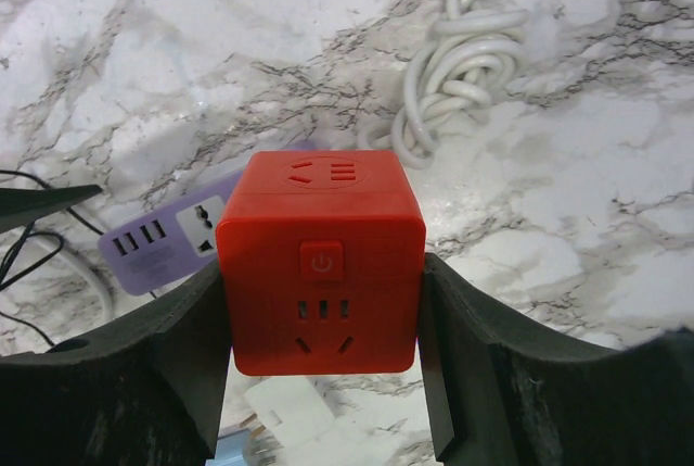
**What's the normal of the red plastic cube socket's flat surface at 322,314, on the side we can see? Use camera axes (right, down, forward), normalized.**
(0.05, 0.45, -0.89)

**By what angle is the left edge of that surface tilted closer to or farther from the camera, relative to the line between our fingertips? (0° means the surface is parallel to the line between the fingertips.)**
Closer to the camera by 3 deg

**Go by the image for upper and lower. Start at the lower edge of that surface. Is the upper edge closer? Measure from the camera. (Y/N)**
Y

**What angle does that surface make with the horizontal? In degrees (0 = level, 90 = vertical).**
9 deg

